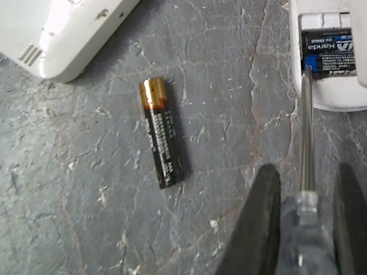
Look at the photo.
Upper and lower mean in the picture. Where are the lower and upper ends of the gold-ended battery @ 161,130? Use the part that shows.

172,185 and 149,78

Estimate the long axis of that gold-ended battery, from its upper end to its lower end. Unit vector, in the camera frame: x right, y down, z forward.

[0.29, 0.96, -0.03]

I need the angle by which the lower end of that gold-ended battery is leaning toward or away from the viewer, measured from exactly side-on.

4 deg toward the viewer

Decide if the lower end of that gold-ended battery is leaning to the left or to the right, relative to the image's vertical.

To the right

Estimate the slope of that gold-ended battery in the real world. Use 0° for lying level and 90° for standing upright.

1 deg

